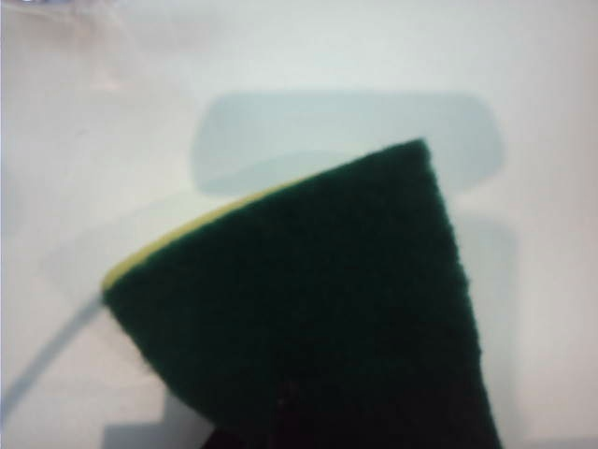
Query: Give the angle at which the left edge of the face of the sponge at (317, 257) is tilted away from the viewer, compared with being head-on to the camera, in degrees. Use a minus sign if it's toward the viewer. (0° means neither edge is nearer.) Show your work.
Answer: Normal (right, down, forward): x=0.07, y=-0.04, z=-1.00
Result: -7
